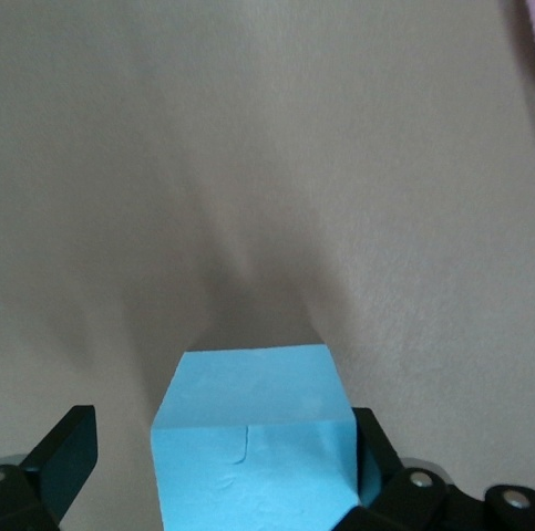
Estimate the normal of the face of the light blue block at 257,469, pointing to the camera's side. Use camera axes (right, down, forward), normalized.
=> (0.06, 0.13, -0.99)
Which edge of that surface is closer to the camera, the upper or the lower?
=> the upper edge
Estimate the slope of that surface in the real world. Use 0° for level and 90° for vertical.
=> 5°
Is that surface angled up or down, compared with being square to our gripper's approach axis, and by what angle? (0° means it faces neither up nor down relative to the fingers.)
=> 3° down
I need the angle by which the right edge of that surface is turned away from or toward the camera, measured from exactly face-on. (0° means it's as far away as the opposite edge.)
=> 3° away from the camera
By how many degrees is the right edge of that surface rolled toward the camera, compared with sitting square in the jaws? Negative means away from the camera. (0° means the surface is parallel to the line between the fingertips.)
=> -1
